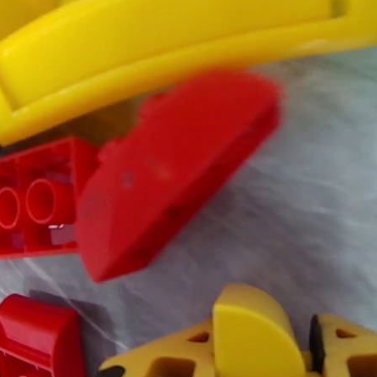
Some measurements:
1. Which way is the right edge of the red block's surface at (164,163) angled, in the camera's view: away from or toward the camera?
toward the camera
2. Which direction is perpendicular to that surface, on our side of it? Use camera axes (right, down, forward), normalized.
[-0.25, -0.07, -0.97]
